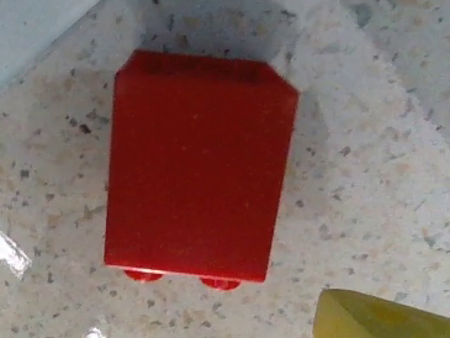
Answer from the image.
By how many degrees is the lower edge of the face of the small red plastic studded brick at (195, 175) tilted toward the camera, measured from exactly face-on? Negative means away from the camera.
-20
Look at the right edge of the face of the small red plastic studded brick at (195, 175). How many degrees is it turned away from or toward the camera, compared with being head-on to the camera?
1° away from the camera
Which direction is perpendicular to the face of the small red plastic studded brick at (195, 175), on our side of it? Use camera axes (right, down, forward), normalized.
[0.08, 0.32, -0.94]
